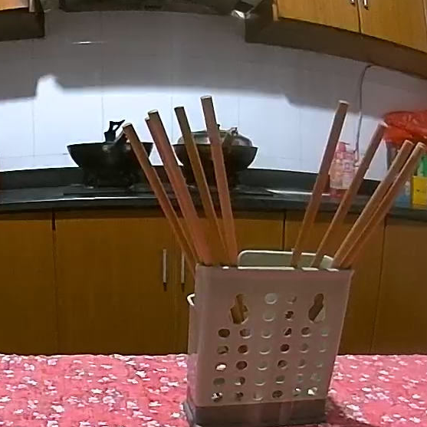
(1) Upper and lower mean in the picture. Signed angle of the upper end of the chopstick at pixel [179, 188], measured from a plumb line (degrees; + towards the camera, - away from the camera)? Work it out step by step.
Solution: Ends: upper [150, 111]; lower [207, 266]
Axis, lower to upper (right, down, forward): x=-0.27, y=-0.86, z=-0.44
Up: x=0.05, y=-1.00, z=-0.08
Result: 22
